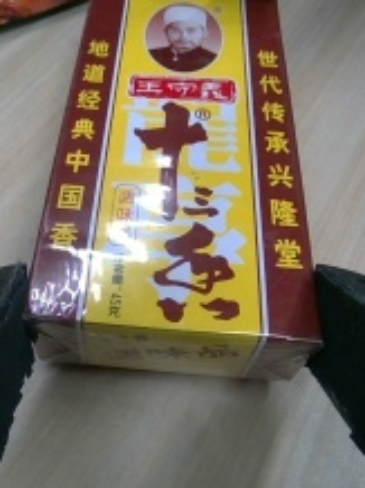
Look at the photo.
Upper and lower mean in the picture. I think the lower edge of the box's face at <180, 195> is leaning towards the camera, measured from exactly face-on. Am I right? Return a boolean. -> True
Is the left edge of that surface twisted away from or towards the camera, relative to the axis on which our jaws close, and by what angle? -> 0 degrees.
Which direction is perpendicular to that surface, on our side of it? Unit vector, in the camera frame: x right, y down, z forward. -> x=0.10, y=-0.54, z=-0.84
